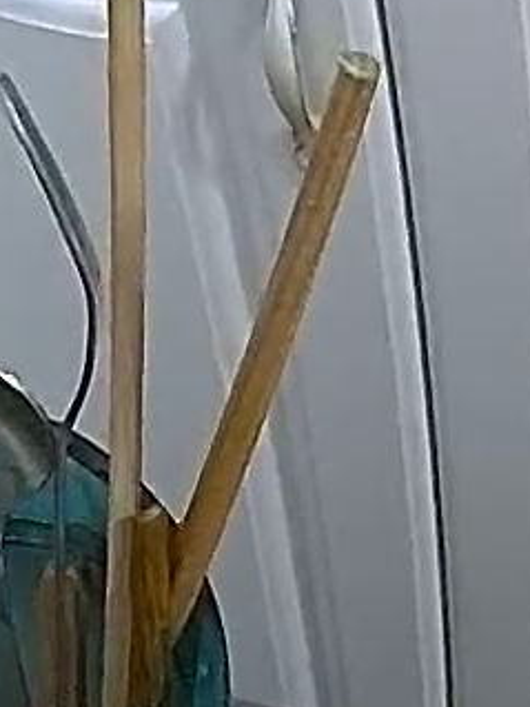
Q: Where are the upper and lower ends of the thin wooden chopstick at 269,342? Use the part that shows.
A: 367,55 and 166,627
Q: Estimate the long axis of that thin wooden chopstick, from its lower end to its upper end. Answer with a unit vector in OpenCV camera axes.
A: (0.26, -0.72, -0.65)
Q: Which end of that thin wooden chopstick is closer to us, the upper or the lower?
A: Upper.
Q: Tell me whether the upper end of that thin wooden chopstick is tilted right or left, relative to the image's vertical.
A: Right.
